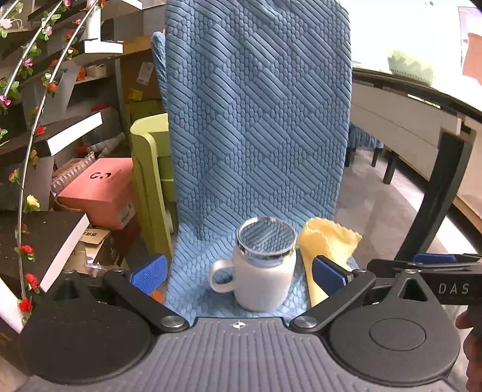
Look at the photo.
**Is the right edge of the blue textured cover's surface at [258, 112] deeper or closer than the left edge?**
Deeper

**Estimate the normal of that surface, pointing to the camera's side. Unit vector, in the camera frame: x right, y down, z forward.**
x=0.07, y=0.41, z=-0.91

